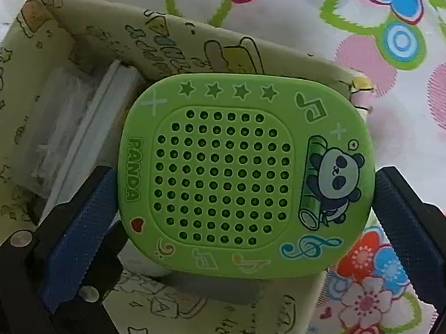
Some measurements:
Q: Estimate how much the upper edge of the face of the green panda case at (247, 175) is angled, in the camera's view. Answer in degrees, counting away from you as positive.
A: -5
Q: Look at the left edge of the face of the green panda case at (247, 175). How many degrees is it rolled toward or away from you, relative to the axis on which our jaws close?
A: Away by 1 deg.
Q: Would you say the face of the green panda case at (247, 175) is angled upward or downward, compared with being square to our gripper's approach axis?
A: Up.
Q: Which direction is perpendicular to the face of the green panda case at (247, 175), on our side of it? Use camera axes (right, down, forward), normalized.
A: [-0.08, 0.06, -1.00]
